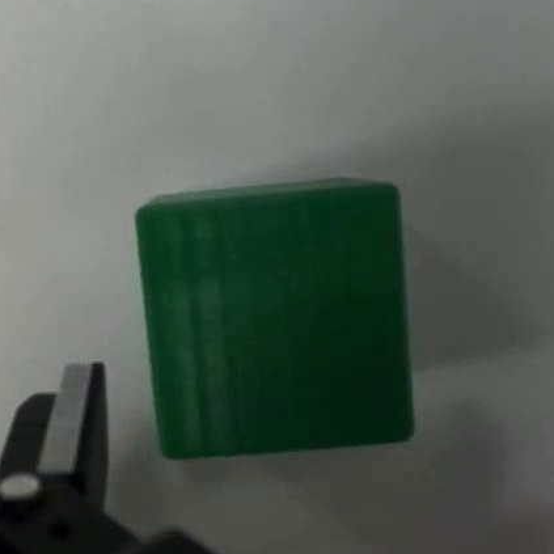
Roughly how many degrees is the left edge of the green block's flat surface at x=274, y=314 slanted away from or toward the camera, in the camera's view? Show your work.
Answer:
Normal (right, down, forward): (0.06, 0.13, -0.99)
Result: toward by 4°
